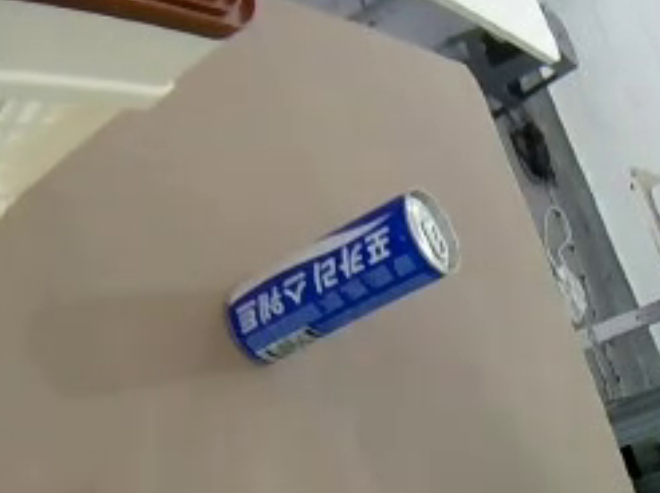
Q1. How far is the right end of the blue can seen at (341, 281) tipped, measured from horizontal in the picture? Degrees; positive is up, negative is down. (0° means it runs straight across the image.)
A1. 29

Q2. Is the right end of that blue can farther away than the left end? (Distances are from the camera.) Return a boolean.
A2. False

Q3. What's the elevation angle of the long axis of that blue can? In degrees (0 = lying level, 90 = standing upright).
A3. 87 degrees.

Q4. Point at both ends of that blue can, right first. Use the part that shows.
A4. (449, 223) and (235, 344)

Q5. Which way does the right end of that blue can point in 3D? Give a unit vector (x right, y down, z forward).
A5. (0.78, -0.45, -0.44)

